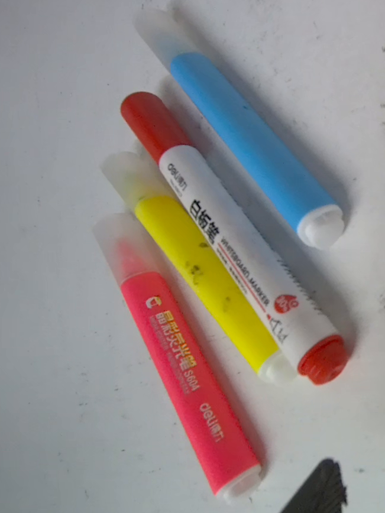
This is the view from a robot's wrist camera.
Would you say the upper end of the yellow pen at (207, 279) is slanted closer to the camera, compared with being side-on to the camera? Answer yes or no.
no

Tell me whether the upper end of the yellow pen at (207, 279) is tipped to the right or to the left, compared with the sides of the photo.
to the left

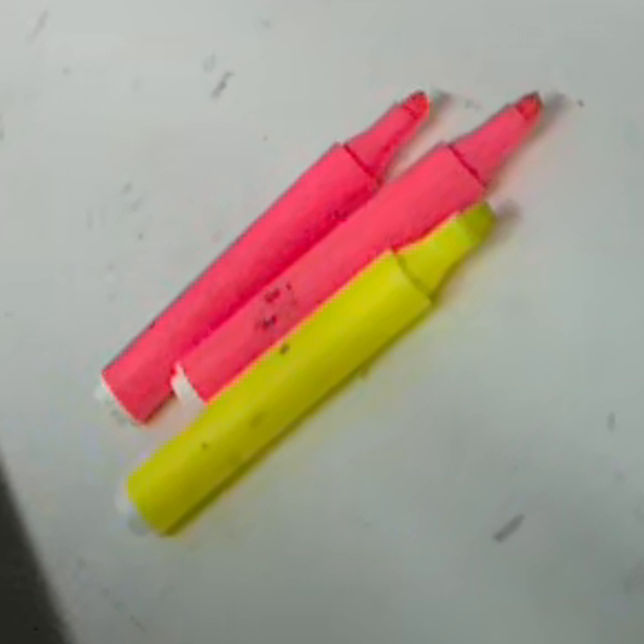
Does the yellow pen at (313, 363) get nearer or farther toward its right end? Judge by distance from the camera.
nearer

